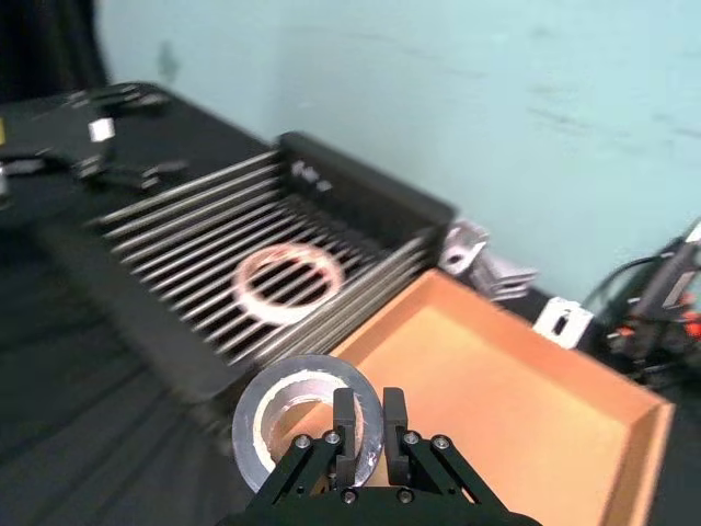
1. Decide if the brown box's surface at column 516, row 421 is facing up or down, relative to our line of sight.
Up.
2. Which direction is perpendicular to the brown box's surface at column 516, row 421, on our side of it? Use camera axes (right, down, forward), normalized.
[0.08, -0.77, -0.64]
